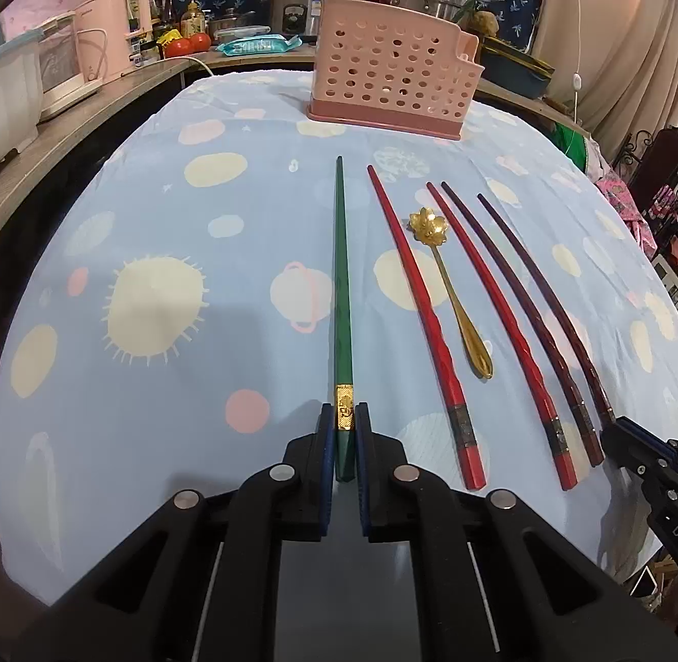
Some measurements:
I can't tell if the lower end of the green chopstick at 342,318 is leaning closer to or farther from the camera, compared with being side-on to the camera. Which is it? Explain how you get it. Ends: lower 346,481; upper 338,156
Axis, upper to lower (right, down, forward): (0.01, 0.84, -0.54)
Result: closer
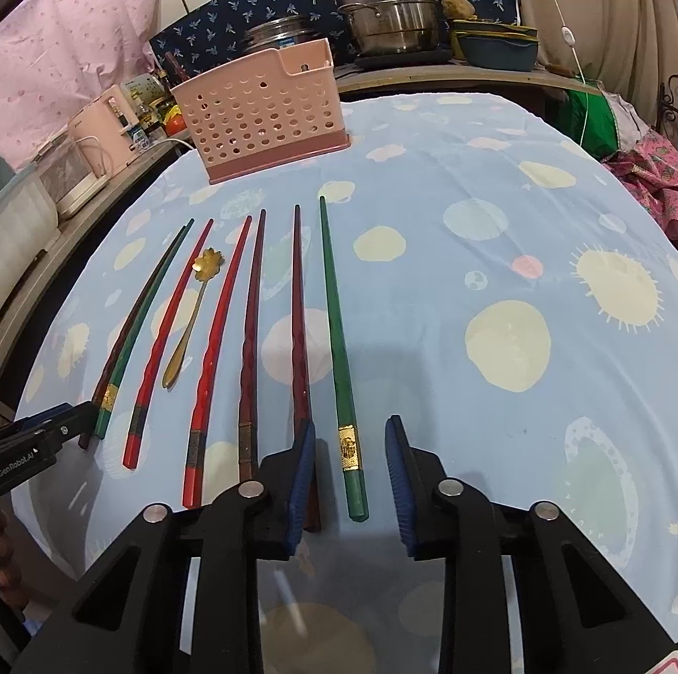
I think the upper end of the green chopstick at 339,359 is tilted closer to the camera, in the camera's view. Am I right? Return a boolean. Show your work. Ends: upper 322,196; lower 359,522
Axis, lower to upper (right, down, forward): (-0.09, -0.78, 0.61)
Result: false
